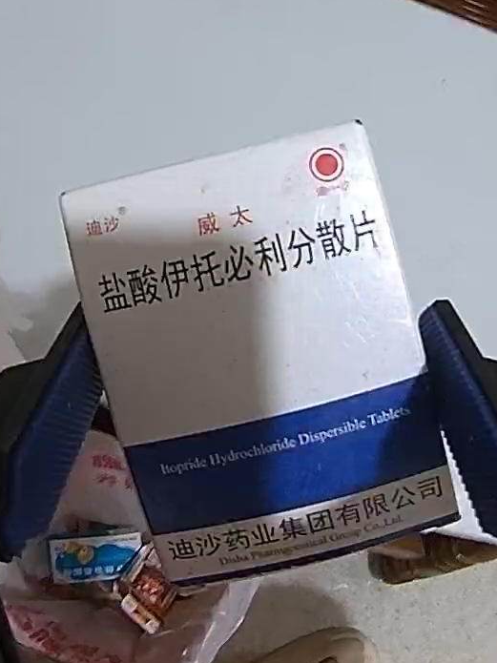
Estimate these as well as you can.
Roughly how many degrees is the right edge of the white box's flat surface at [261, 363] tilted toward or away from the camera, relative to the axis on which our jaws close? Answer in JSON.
{"direction": "away", "degrees": 1}
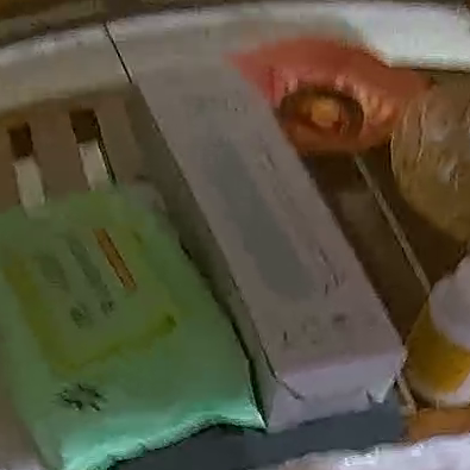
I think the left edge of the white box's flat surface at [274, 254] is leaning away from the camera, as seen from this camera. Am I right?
No
